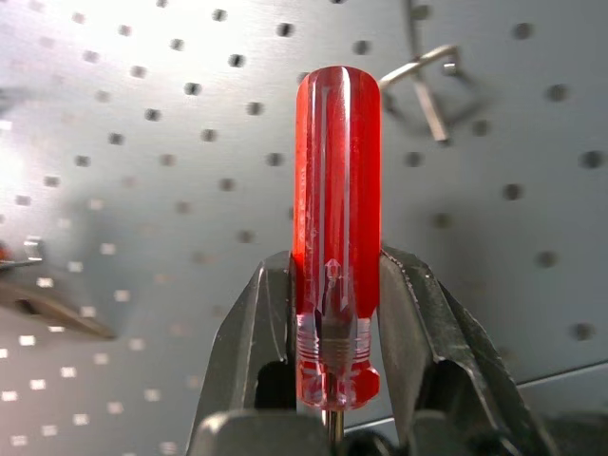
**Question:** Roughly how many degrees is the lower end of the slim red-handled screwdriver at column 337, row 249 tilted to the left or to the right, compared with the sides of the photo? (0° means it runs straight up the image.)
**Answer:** 1° to the left

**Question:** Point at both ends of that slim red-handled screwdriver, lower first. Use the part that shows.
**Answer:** column 332, row 440 and column 340, row 67

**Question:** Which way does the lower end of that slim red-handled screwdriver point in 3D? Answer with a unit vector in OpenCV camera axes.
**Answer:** x=-0.02, y=1.00, z=0.01

